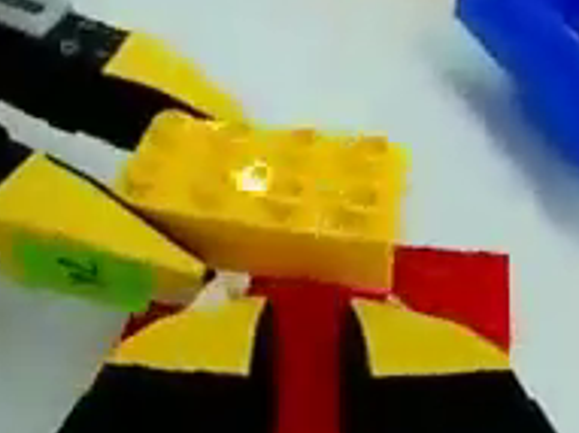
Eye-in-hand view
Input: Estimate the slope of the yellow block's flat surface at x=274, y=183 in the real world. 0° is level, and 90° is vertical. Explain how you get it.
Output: Normal (right, down, forward): [-0.06, -0.58, -0.81]
Up: [-0.04, -0.66, -0.75]
Result: 5 degrees
